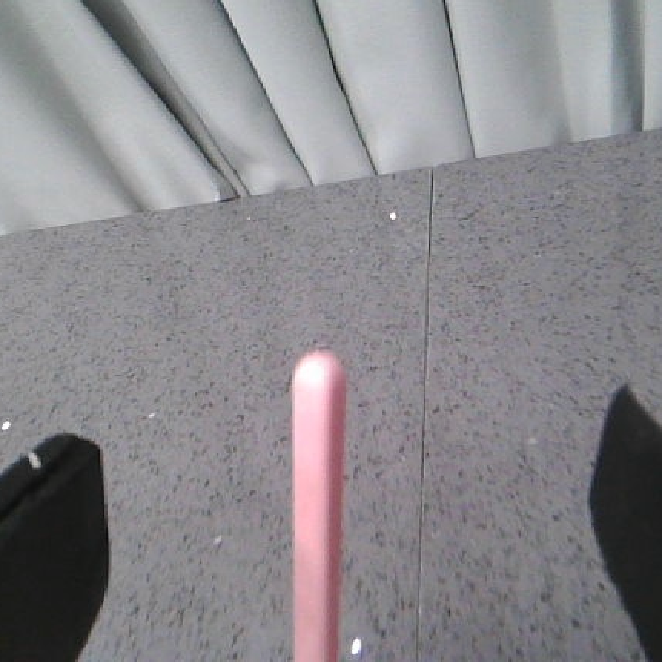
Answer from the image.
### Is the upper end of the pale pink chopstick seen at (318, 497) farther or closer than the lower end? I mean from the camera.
closer

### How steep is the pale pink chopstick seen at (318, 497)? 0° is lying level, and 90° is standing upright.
59 deg

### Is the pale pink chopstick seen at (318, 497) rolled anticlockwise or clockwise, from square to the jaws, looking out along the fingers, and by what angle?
clockwise by 3 deg

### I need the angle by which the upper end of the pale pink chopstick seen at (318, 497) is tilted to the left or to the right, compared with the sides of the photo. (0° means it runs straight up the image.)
right by 1 deg

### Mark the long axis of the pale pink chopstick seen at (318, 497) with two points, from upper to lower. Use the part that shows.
(321, 352) and (315, 661)

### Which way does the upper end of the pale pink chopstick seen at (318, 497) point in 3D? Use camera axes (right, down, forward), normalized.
(0.02, -0.94, -0.33)

